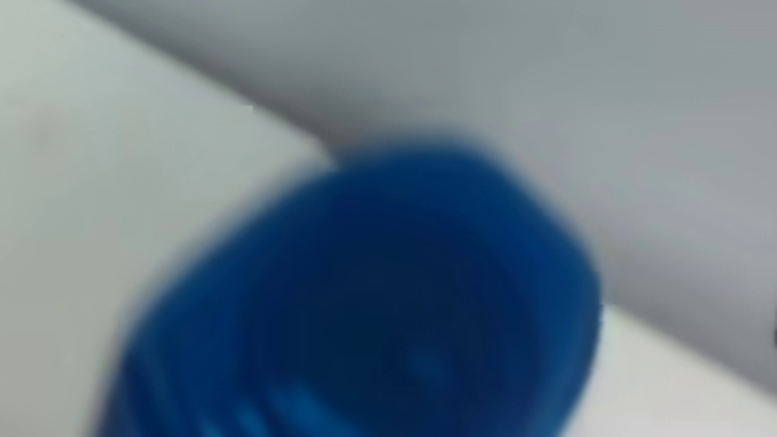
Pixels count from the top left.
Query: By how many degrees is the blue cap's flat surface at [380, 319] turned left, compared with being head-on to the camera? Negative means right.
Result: -9
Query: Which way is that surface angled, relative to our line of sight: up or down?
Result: Up.
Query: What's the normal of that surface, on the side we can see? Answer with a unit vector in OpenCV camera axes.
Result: x=0.15, y=-0.43, z=-0.89
